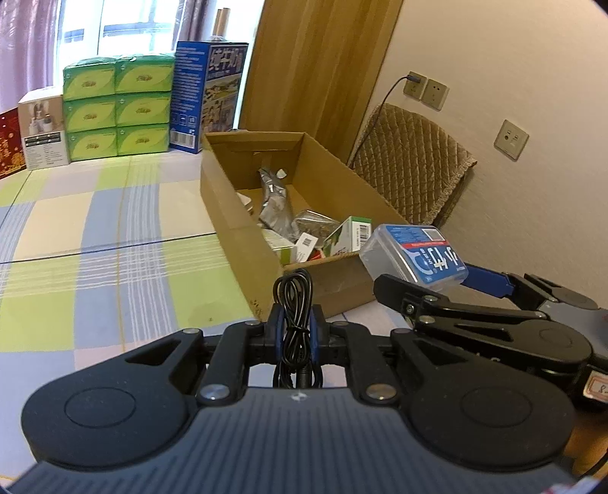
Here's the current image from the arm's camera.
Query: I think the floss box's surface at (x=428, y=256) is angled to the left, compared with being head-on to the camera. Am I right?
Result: nope
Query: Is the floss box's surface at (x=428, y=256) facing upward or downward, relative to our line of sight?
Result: up
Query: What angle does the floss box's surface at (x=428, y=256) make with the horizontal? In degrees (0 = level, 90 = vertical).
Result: 11 degrees
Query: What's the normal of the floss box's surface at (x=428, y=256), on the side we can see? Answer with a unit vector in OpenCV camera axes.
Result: (0.42, -0.63, -0.65)
